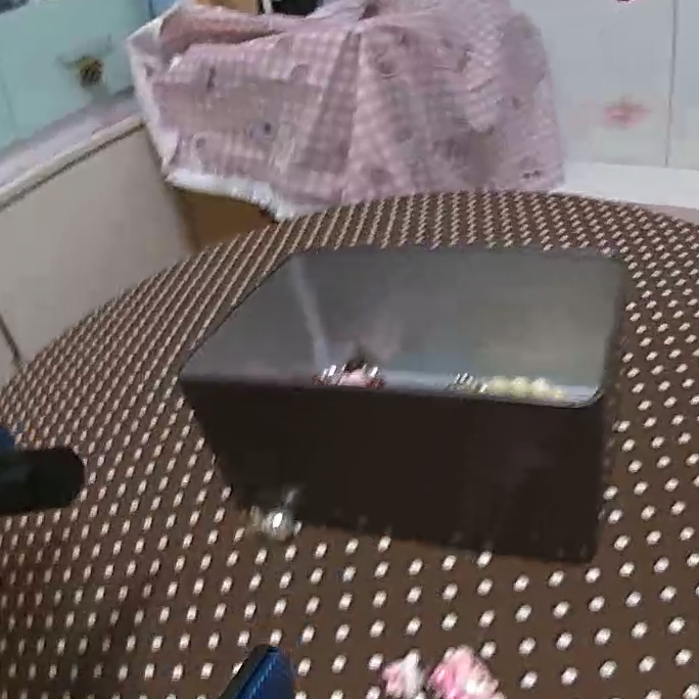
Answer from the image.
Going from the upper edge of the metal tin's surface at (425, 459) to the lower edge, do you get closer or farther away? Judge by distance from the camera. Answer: Farther away
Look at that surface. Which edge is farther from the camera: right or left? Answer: The left edge
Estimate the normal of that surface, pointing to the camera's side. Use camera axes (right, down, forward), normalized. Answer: [-0.42, 0.55, -0.72]
